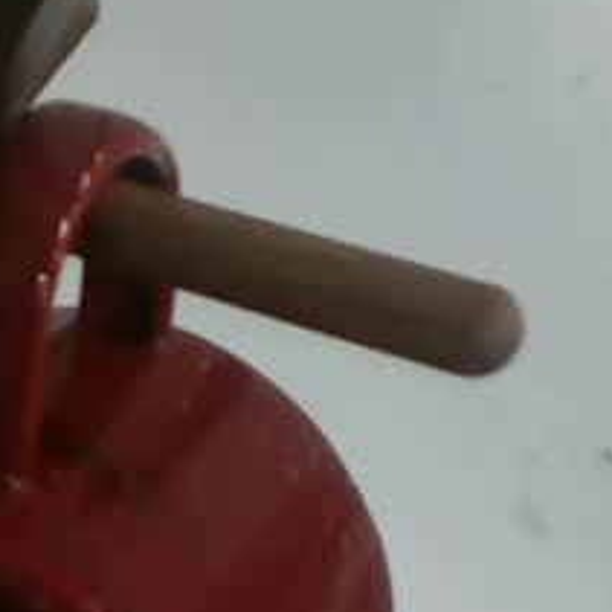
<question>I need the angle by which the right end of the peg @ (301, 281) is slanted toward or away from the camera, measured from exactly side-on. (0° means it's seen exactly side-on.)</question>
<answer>Toward by 25°.</answer>
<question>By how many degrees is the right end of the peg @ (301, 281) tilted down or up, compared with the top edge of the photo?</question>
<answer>Down by 18°.</answer>
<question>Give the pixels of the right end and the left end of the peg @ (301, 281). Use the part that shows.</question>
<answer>(519, 351) and (93, 214)</answer>
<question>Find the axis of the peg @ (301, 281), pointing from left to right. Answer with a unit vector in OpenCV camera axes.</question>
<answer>x=0.86, y=0.30, z=-0.41</answer>
